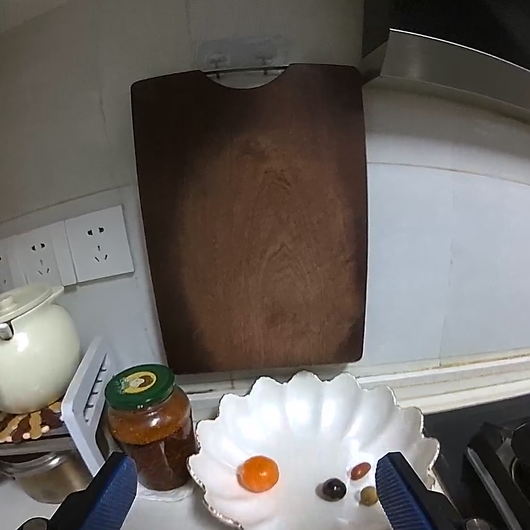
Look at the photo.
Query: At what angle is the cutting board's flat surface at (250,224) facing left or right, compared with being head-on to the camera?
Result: 1° right
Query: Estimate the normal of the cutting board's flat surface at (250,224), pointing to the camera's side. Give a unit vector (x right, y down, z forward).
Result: x=0.05, y=0.23, z=-0.97
